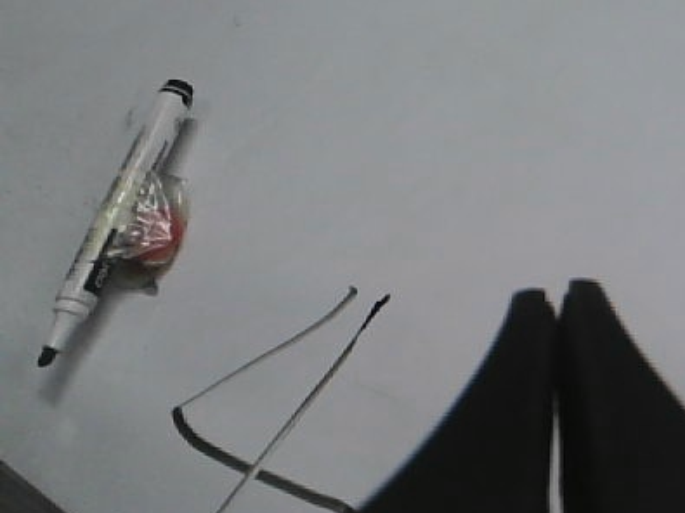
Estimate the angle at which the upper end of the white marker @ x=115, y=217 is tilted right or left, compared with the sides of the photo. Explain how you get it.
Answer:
Ends: upper x=181, y=81; lower x=43, y=367
Result: Right by 26 degrees.
